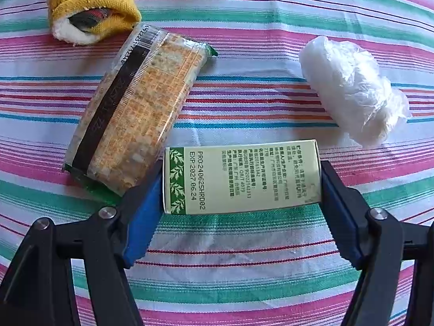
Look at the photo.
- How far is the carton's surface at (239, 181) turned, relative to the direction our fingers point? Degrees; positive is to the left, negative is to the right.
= -3
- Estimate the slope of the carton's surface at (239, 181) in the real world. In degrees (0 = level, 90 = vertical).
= 5 degrees
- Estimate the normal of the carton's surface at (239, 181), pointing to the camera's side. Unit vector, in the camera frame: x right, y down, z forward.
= x=-0.06, y=-0.14, z=-0.99
